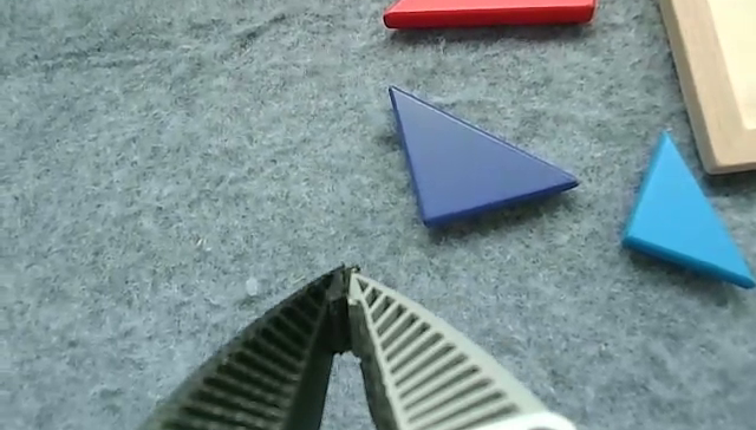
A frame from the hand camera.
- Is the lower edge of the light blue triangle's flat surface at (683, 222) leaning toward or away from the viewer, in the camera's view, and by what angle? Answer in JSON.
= {"direction": "toward", "degrees": 16}
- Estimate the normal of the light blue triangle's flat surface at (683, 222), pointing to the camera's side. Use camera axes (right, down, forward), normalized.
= [-0.19, -0.27, -0.94]
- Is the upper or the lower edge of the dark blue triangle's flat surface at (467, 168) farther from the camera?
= the upper edge
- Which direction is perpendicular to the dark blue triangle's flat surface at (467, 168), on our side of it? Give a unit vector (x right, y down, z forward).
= [-0.18, -0.21, -0.96]
